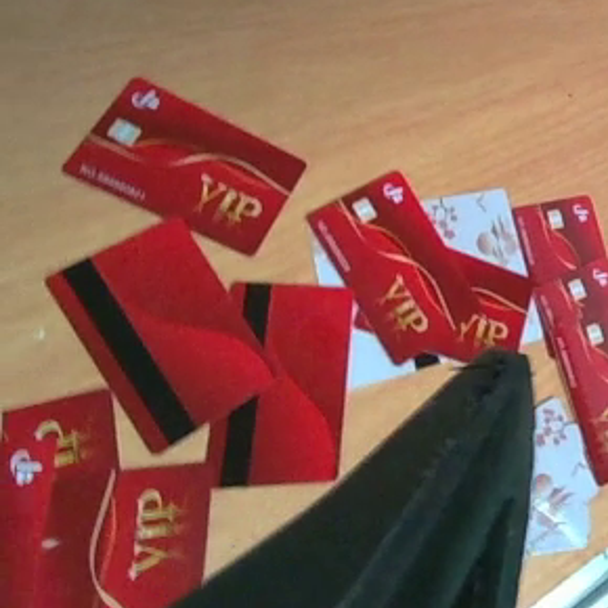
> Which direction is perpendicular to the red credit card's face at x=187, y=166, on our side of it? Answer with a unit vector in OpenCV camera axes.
x=0.22, y=-0.18, z=-0.96
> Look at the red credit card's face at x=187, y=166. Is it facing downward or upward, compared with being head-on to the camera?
up
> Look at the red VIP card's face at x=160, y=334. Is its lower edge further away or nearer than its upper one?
nearer
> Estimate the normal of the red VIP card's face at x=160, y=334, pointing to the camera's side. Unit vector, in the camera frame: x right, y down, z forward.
x=0.21, y=-0.18, z=-0.96
